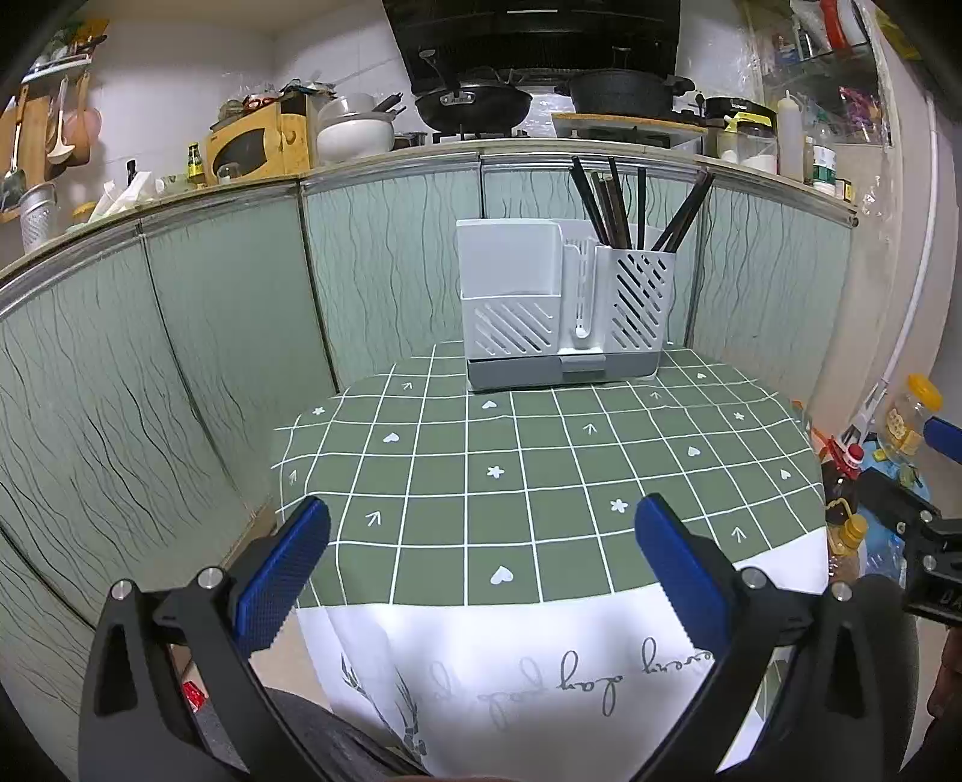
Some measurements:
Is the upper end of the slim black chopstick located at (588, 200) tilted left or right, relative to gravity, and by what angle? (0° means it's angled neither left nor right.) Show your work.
Ends: upper (570, 156); lower (604, 245)
Axis, lower to upper (right, down, forward): x=-0.42, y=-0.76, z=-0.50
Up: x=-0.04, y=-0.85, z=-0.52
Result: 21 degrees left

